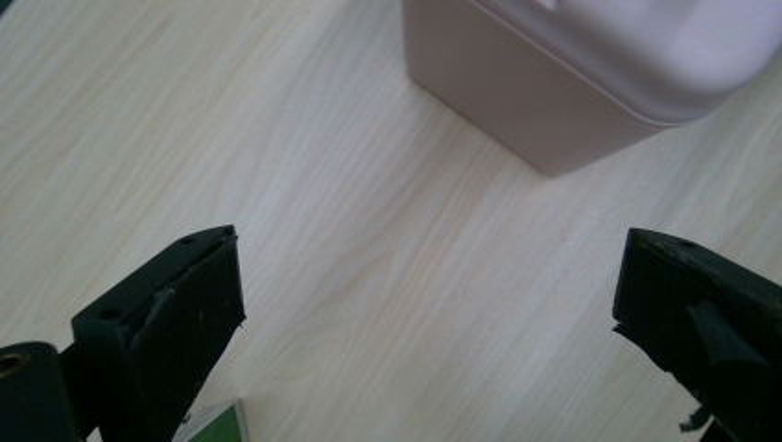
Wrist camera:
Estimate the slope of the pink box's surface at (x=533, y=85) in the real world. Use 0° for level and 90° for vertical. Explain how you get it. Normal (right, down, forward): x=-0.60, y=0.80, z=0.00
Up: x=-0.05, y=-0.09, z=-0.99
Result: 87°
